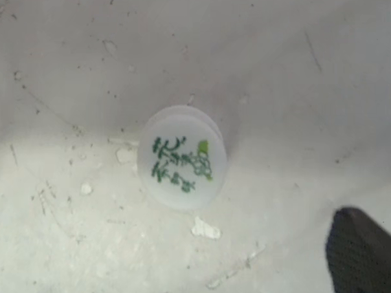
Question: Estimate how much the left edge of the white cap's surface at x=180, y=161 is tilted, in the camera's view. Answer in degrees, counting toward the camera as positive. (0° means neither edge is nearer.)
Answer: -3

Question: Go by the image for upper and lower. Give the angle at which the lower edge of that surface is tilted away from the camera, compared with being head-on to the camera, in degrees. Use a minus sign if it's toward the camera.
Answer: 18

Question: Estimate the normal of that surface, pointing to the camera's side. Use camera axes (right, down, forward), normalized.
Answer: x=-0.01, y=0.29, z=-0.96

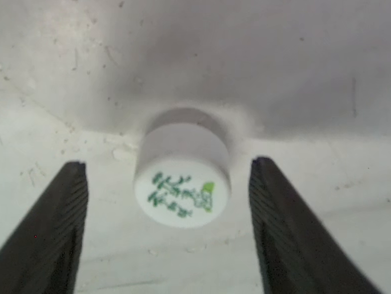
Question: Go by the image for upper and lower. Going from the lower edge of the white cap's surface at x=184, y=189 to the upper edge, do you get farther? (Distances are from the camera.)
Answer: No.

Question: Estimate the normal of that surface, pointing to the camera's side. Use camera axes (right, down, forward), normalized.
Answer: x=0.01, y=0.70, z=-0.72

